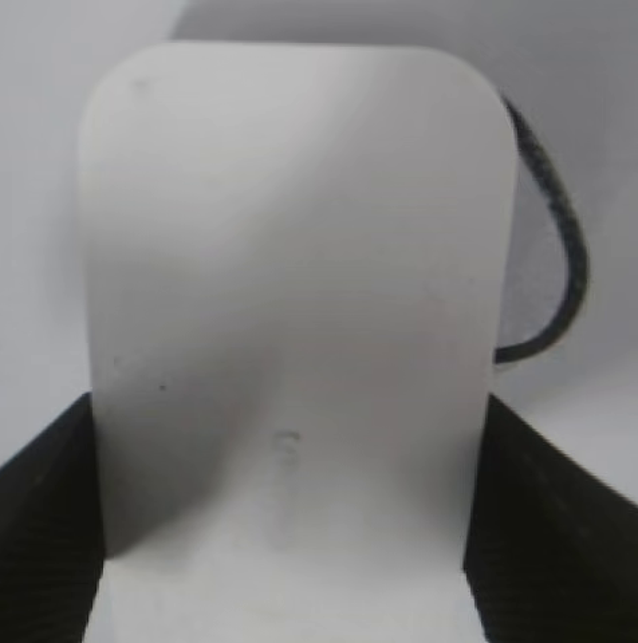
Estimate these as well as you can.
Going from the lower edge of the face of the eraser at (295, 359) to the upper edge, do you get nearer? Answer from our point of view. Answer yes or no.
Yes.
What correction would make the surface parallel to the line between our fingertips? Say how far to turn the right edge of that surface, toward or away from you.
Turn it 3 degrees away from me.
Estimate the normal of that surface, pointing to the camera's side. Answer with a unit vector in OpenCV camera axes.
[0.02, 0.27, -0.96]
